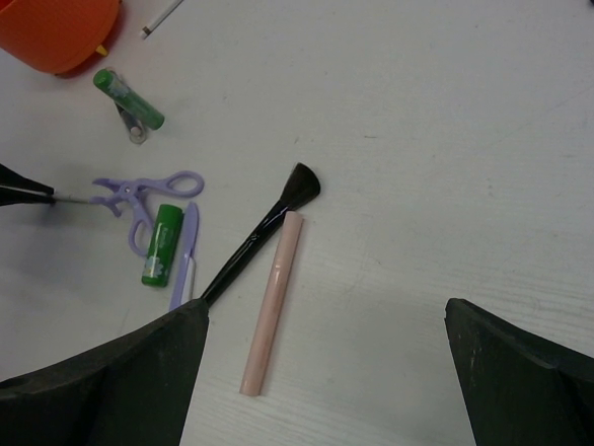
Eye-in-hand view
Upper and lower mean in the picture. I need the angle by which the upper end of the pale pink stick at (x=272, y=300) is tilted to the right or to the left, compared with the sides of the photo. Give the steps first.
Ends: upper (x=296, y=212); lower (x=248, y=395)
Result: to the right by 15 degrees

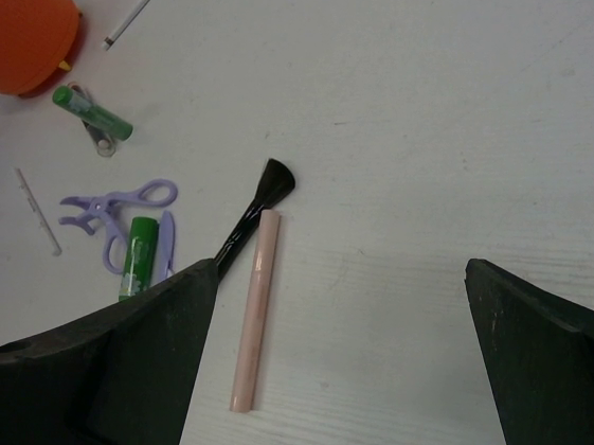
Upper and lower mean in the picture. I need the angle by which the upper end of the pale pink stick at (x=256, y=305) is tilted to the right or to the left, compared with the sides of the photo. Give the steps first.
Ends: upper (x=271, y=210); lower (x=240, y=412)
Result: to the right by 9 degrees

